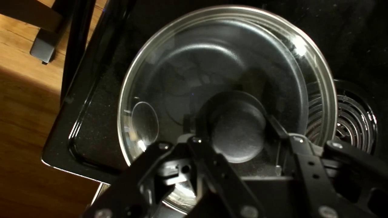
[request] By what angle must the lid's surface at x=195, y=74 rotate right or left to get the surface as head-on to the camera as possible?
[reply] Turn it left by 5°
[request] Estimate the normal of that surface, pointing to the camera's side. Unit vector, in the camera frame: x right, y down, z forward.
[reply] [0.07, 0.19, -0.98]
